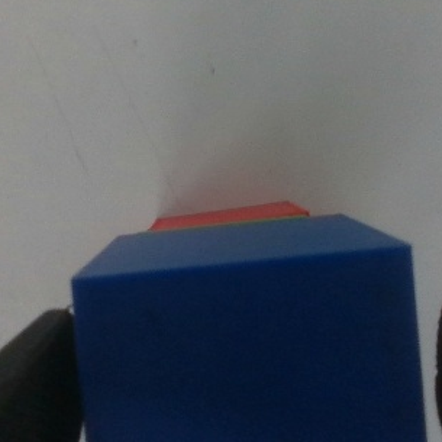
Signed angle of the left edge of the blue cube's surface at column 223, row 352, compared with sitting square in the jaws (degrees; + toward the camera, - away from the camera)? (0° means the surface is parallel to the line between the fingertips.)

1

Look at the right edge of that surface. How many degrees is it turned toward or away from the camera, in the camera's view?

Toward by 1 deg

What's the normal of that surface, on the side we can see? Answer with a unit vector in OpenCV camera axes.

(-0.03, 0.04, -1.00)

